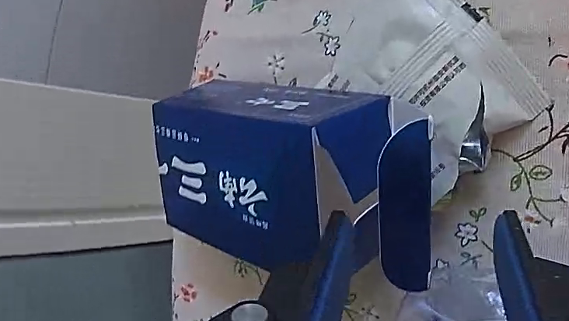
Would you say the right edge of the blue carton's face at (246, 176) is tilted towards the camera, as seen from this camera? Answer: yes
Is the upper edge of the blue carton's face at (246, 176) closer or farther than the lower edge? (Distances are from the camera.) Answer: closer
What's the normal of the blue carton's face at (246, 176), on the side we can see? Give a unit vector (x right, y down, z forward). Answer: [-0.74, 0.20, -0.65]
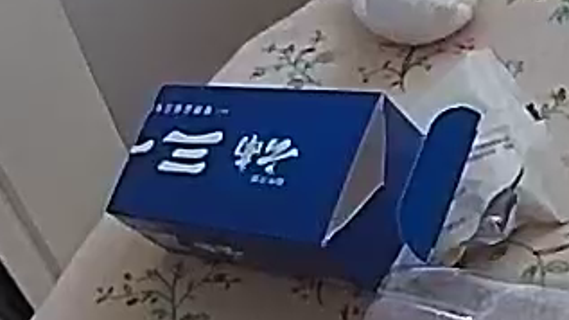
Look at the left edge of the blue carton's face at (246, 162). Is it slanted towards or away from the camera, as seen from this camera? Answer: away from the camera
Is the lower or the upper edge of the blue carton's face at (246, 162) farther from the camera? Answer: the upper edge
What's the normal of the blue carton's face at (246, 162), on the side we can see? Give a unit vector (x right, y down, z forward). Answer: [-0.50, -0.54, -0.67]
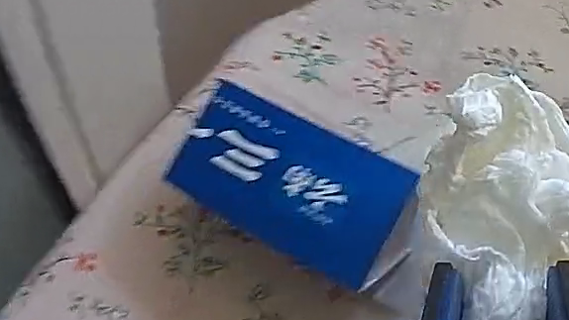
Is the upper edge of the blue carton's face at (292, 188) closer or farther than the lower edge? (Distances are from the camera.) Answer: farther
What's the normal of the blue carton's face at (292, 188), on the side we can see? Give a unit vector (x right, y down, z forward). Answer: [-0.20, -0.40, -0.89]
